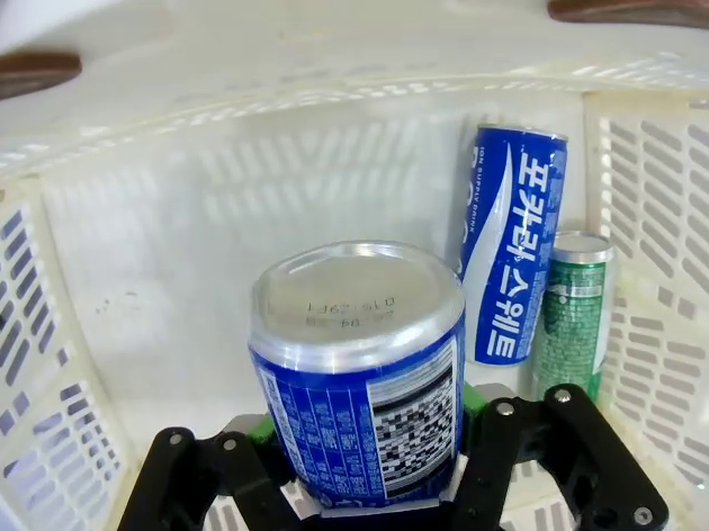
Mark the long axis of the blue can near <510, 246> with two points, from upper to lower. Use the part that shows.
<513, 126> and <497, 365>
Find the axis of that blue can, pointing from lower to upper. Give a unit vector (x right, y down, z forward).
x=-0.02, y=-0.96, z=-0.27
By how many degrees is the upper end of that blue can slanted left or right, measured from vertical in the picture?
right by 4°
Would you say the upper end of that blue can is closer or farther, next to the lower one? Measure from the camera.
closer
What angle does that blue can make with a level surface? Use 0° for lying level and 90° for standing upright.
2°
